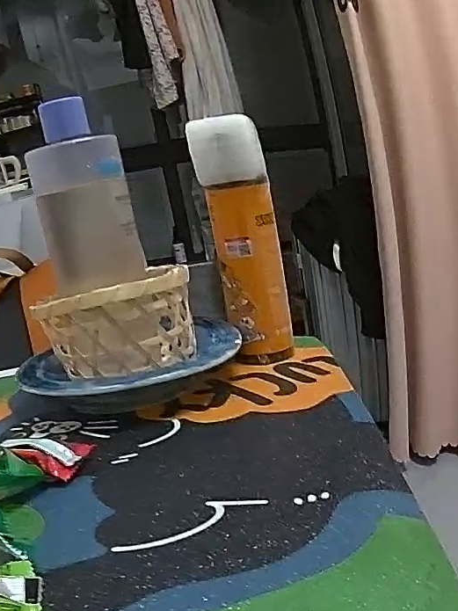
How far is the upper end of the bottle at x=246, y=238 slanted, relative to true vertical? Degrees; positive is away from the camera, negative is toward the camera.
-2

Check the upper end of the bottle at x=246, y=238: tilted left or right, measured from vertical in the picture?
left

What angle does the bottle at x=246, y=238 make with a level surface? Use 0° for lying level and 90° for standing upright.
88°

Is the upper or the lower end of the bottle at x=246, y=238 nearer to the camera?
upper

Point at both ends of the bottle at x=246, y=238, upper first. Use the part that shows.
x=218, y=116 and x=269, y=362

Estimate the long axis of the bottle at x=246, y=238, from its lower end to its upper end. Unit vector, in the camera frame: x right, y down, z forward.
(-0.17, -0.95, -0.26)

